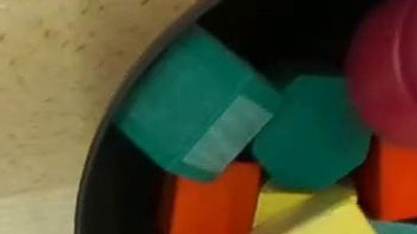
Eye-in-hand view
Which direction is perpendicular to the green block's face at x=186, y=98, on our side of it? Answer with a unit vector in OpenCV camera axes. (-0.17, -0.06, -0.98)
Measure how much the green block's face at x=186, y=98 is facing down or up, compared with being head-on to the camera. Up by 5°.
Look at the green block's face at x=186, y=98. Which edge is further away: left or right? Left.
